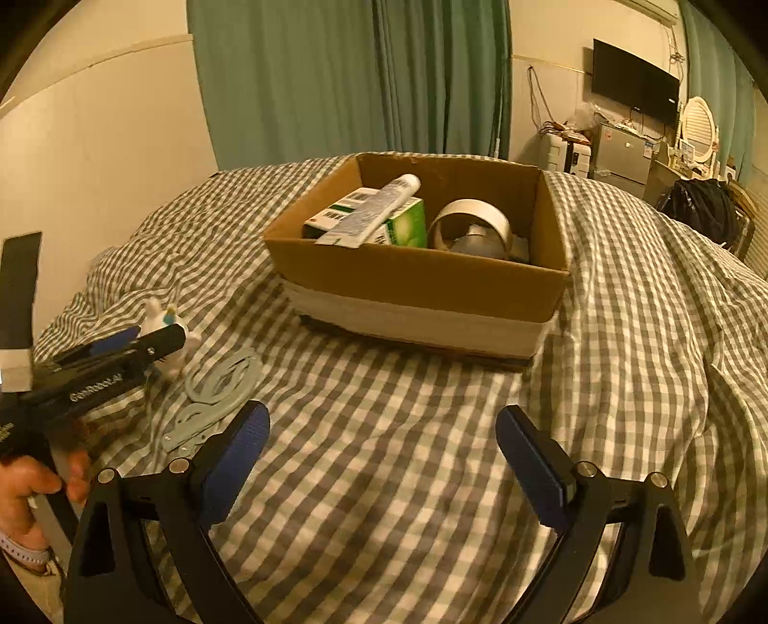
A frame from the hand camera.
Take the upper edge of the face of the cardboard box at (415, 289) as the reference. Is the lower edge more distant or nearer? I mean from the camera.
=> More distant.
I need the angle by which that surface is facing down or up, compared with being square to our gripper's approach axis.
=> Down by 35°.
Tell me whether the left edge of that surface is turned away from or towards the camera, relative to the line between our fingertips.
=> Away.
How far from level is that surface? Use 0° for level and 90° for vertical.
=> 89°.
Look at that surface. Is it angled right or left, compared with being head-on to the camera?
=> Left.
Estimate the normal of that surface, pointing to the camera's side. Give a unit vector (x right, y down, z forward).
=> (-0.30, 0.70, -0.64)
